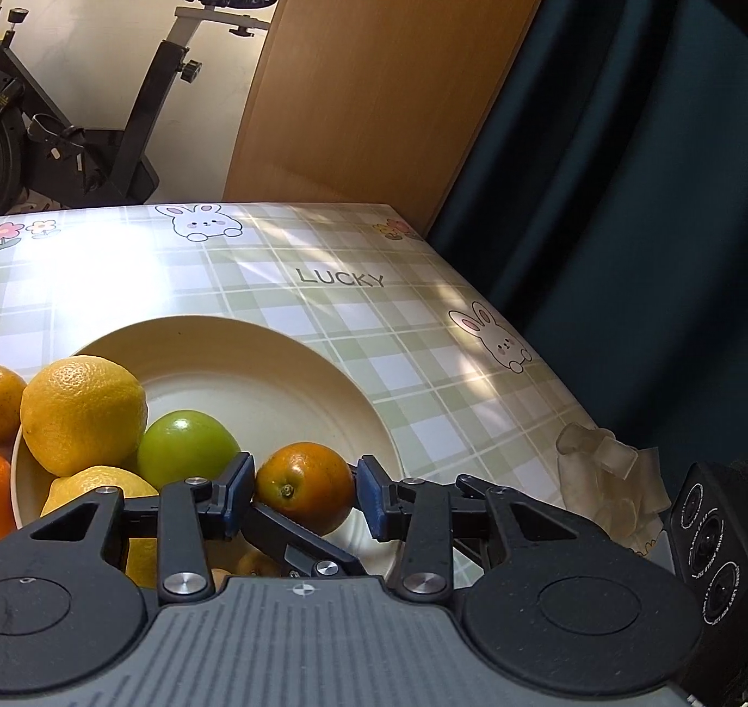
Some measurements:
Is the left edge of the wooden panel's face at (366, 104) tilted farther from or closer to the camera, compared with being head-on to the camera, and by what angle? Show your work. Normal (right, down, forward): x=0.07, y=0.70, z=-0.71
Result: 5° closer to the camera
